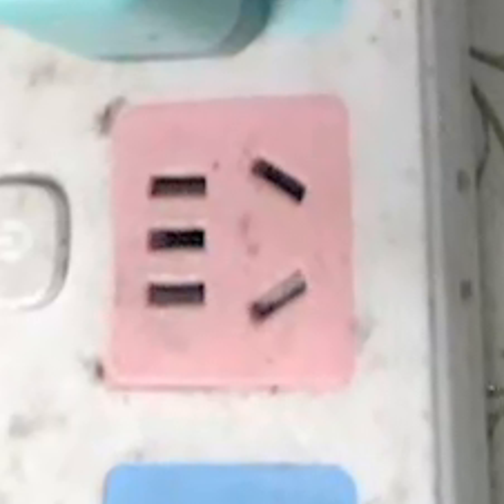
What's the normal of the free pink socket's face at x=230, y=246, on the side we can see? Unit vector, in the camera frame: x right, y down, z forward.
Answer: [-0.30, 0.00, -0.95]
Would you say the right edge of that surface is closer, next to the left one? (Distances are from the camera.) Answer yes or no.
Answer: yes
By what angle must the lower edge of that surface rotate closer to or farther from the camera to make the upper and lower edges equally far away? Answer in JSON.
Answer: {"turn": "none", "degrees": 0}
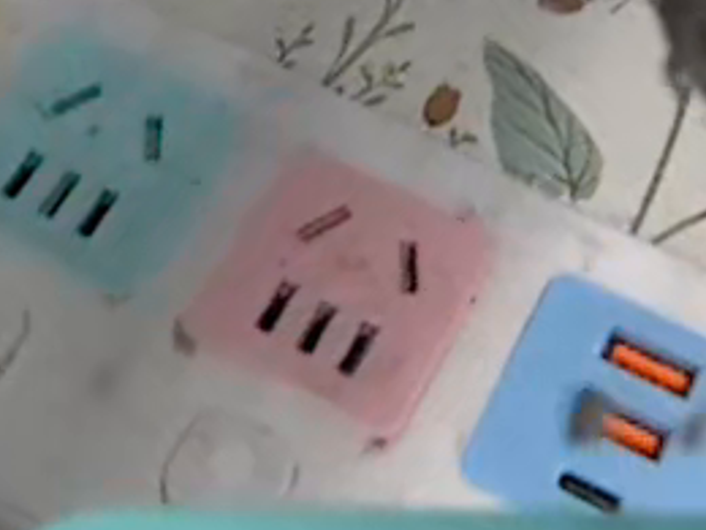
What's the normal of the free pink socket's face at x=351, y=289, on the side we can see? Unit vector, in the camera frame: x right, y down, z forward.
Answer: [0.03, -0.52, -0.85]
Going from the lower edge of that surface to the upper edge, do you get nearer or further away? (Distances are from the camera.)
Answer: further away
